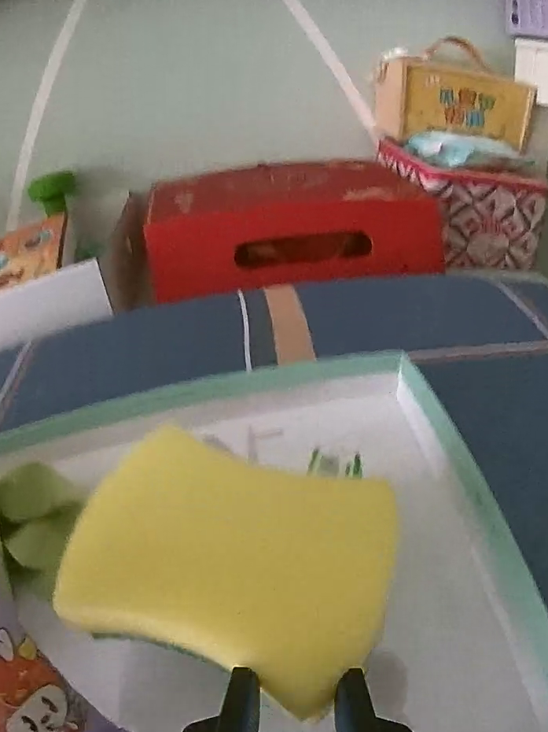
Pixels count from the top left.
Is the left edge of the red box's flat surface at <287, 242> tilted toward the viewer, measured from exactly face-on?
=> Yes.
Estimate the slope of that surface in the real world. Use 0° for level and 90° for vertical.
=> 69 degrees.
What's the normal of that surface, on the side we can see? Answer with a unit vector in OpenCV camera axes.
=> (0.15, 0.22, -0.96)
